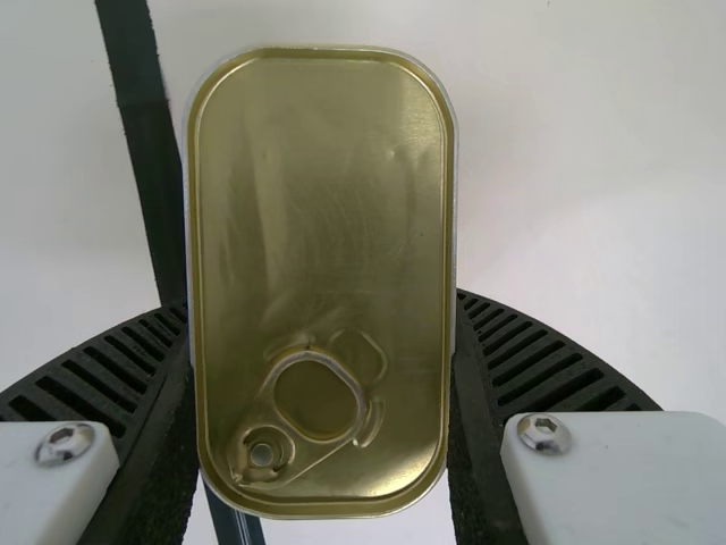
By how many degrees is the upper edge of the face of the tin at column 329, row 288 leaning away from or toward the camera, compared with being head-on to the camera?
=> 5° toward the camera.
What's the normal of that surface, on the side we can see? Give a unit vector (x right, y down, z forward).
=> [0.06, 0.04, -1.00]
